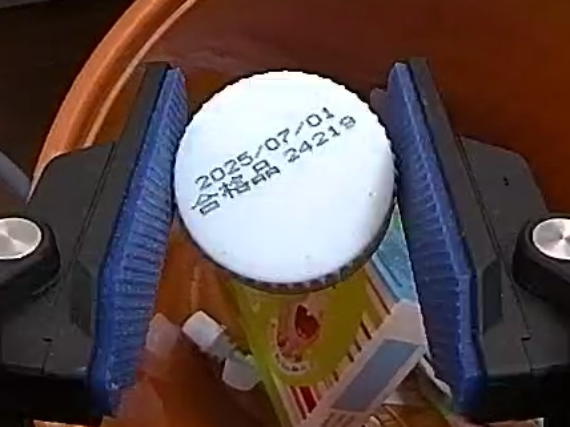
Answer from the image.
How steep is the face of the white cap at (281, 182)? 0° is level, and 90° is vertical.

10 degrees.

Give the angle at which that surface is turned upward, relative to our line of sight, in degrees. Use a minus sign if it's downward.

16

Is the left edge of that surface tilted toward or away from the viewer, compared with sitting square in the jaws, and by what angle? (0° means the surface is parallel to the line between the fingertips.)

Away by 5 degrees.

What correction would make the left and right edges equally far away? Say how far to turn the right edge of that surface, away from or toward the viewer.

Turn it away from the viewer by 5 degrees.

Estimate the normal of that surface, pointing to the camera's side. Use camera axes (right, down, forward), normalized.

x=-0.07, y=-0.23, z=-0.97

